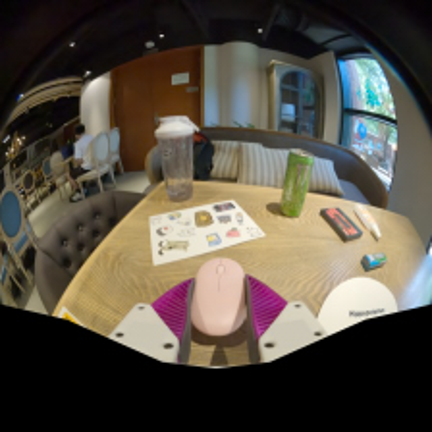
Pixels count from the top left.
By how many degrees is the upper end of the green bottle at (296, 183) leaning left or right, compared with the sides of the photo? 12° right
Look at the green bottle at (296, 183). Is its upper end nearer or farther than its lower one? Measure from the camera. nearer
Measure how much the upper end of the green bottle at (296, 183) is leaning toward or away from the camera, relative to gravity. 0°
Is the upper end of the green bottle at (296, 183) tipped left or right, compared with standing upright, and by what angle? 1° right
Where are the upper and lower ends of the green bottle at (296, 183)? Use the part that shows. (302, 150) and (288, 216)
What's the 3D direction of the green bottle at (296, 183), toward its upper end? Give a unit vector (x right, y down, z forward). (0.00, -0.83, -0.56)
